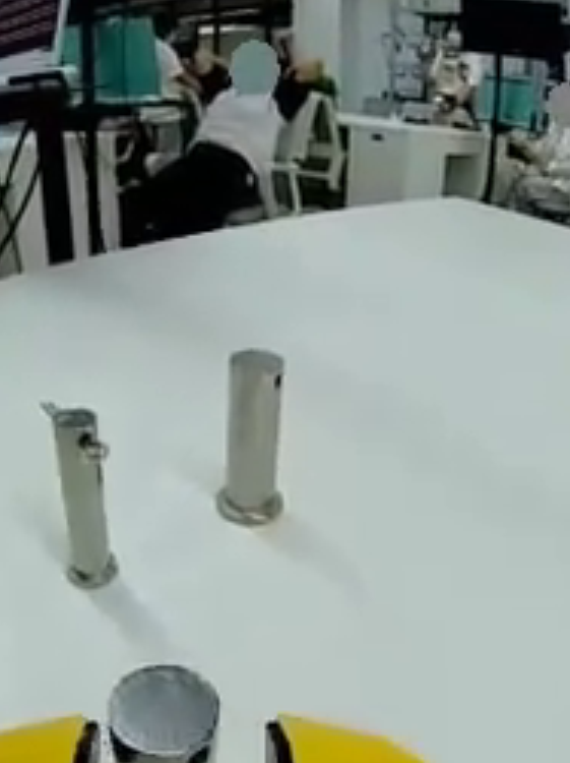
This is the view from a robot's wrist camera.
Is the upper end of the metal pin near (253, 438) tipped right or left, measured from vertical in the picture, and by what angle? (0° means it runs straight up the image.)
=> Right by 4 degrees
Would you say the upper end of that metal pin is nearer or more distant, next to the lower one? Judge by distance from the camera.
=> Nearer
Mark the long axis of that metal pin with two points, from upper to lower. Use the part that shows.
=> (258, 351) and (246, 524)
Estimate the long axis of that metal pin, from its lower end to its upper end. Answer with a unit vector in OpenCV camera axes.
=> (0.08, -0.90, -0.43)
